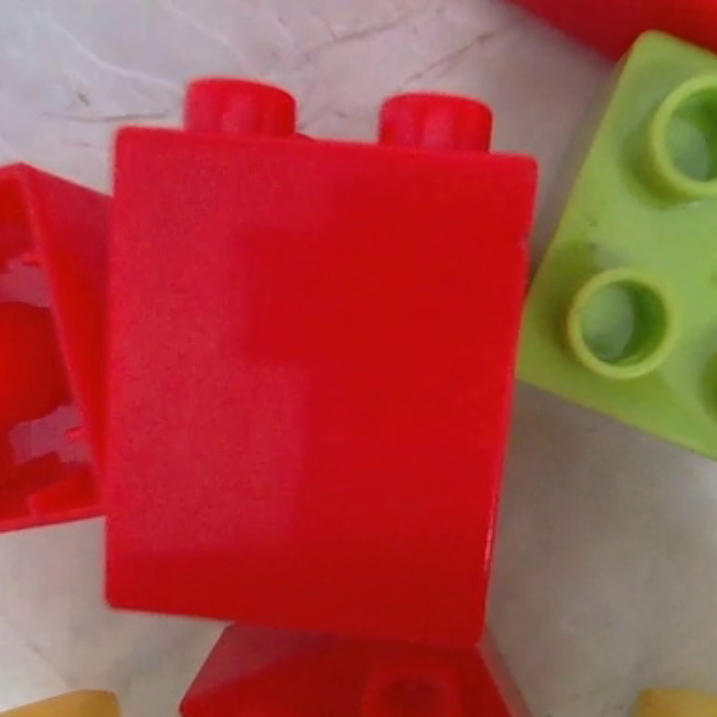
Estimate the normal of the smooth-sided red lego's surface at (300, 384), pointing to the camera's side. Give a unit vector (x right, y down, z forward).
[-0.08, 0.06, -1.00]
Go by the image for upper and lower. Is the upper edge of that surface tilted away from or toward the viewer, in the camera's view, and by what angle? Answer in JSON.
{"direction": "toward", "degrees": 5}
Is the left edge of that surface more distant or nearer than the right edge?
more distant
